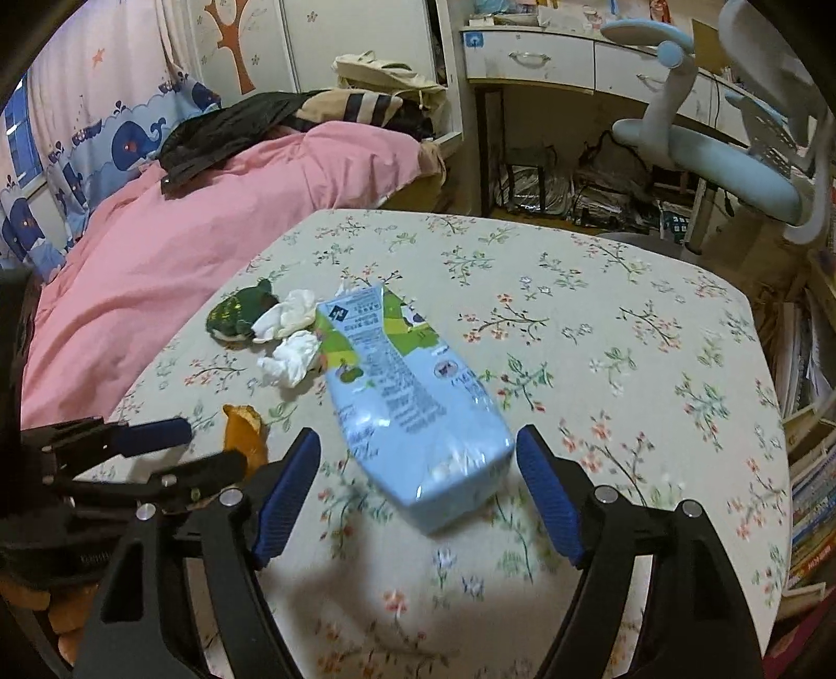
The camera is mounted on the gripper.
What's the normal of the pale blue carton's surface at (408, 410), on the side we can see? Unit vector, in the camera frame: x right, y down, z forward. x=-0.13, y=-0.71, z=-0.69
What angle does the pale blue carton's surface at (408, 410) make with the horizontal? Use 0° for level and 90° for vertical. 2°
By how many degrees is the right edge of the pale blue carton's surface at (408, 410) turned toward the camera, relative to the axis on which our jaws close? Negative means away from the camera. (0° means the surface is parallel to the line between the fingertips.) 7
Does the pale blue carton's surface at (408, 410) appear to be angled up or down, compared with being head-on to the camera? up
